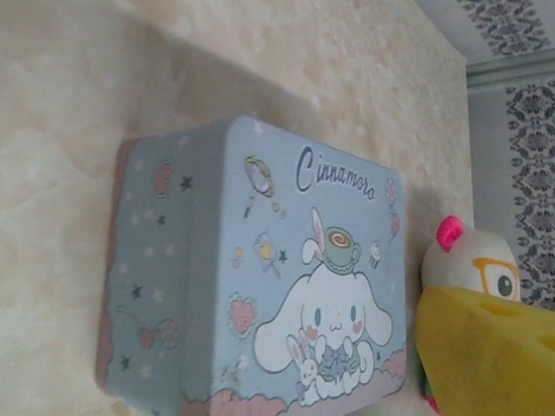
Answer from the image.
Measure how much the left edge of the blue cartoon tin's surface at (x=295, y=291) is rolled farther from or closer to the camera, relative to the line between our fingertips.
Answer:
44 degrees closer
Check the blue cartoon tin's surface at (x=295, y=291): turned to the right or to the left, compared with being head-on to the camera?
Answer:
Right
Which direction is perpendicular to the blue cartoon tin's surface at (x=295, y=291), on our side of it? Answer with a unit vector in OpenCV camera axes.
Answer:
[0.82, 0.00, -0.57]
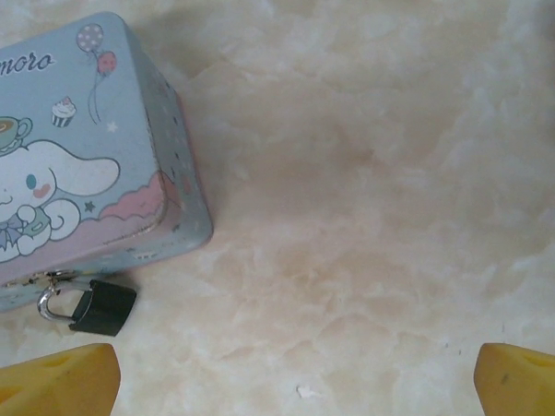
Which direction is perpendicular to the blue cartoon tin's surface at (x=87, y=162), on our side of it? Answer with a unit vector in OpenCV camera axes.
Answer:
[-0.16, -0.22, -0.96]
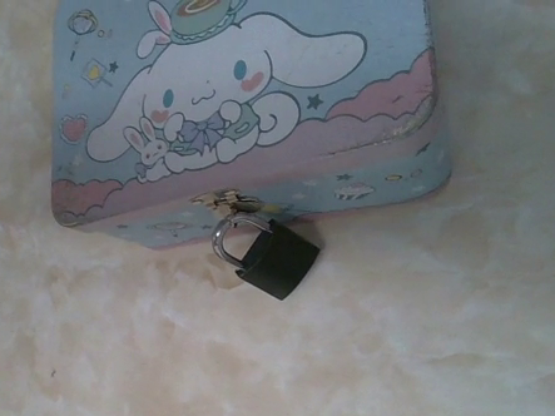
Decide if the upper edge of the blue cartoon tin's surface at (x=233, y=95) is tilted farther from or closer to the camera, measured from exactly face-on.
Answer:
Farther
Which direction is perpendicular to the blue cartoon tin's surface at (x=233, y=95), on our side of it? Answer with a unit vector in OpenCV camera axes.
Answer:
[-0.39, -0.26, -0.88]
